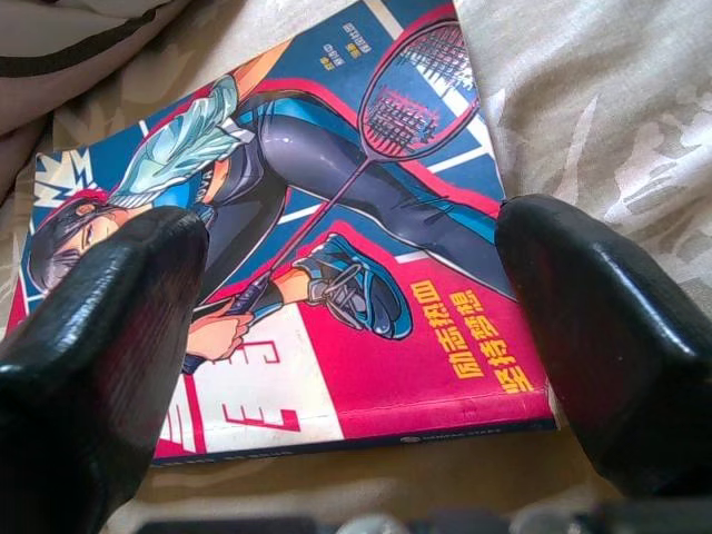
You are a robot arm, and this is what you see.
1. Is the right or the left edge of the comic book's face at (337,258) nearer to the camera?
right
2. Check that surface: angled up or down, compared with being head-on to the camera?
up
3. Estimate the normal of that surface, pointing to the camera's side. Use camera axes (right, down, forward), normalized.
[-0.45, -0.37, -0.81]
